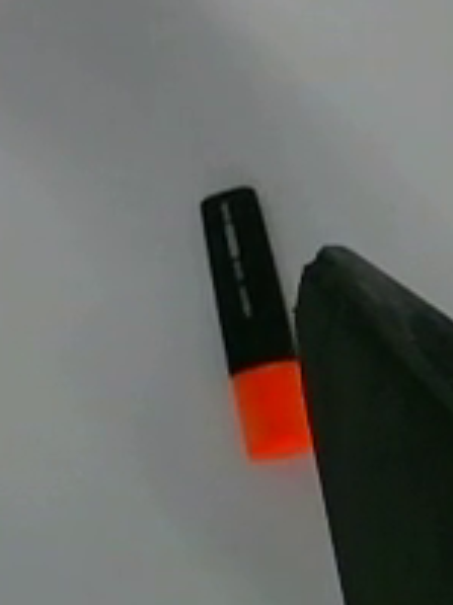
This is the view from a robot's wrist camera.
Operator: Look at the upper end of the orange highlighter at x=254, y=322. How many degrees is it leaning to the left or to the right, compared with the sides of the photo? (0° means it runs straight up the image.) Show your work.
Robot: Ends: upper x=226, y=191; lower x=283, y=458
Result: left by 12°
